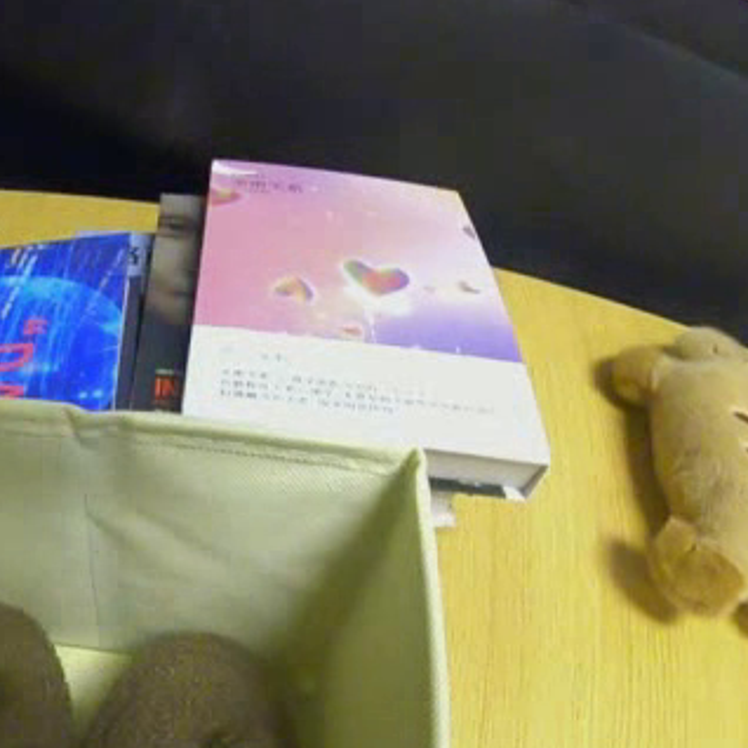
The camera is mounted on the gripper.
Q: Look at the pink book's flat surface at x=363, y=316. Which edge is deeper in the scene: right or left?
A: the right edge
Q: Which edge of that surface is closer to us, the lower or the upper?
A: the lower edge
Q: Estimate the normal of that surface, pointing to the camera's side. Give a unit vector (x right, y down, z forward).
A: x=0.24, y=-0.70, z=-0.67
